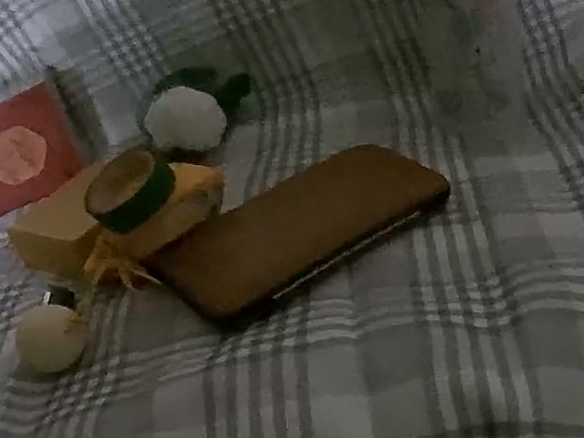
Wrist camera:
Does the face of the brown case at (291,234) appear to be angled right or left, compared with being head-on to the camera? left
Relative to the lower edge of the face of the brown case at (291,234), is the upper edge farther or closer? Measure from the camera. farther
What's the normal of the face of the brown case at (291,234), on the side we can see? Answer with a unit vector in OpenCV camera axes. x=-0.22, y=-0.79, z=-0.57
